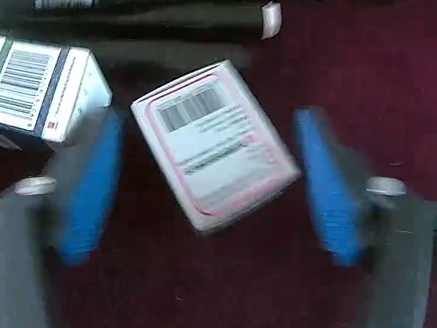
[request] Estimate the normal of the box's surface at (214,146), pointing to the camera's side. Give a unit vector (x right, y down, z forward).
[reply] (-0.01, -0.22, -0.98)
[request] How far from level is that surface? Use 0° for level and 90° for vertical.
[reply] 3 degrees.
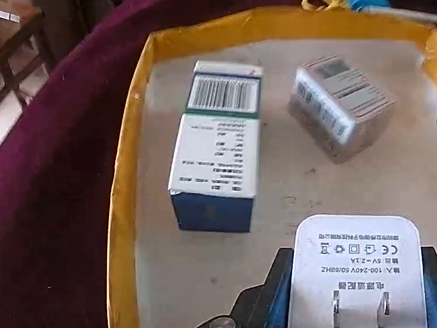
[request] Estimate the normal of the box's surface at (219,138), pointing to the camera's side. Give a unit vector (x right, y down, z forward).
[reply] (-0.01, -0.56, -0.83)
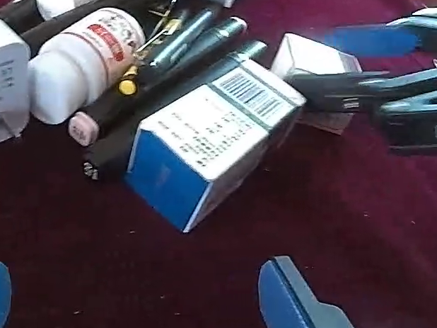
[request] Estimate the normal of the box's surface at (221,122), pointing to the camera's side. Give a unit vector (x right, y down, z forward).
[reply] (0.33, -0.63, -0.70)
